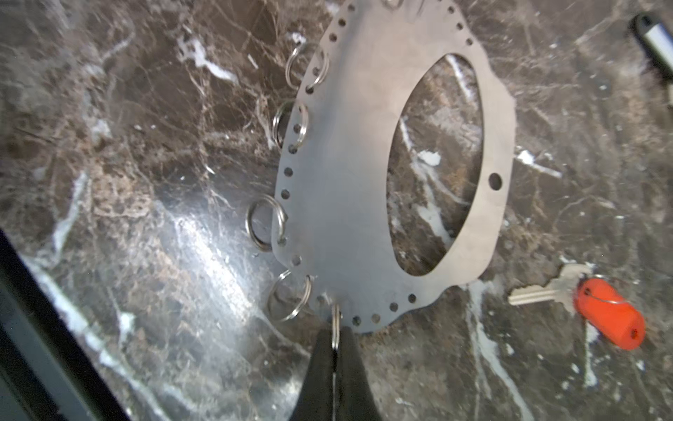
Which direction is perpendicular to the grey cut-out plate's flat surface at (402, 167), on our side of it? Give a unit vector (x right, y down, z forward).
(0.14, -0.05, -0.99)
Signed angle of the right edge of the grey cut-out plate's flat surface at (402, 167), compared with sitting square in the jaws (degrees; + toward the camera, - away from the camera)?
-8
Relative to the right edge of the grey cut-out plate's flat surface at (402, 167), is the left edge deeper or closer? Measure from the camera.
closer
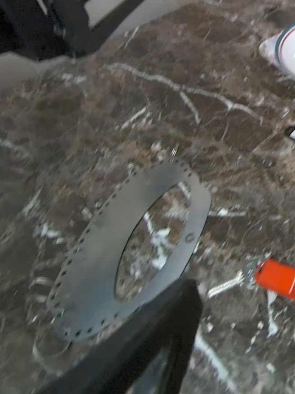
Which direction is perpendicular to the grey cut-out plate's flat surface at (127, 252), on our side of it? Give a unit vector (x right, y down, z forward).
(-0.43, -0.55, -0.72)
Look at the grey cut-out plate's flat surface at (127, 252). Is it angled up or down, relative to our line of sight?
up
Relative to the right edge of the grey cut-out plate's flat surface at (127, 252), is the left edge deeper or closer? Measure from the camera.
deeper
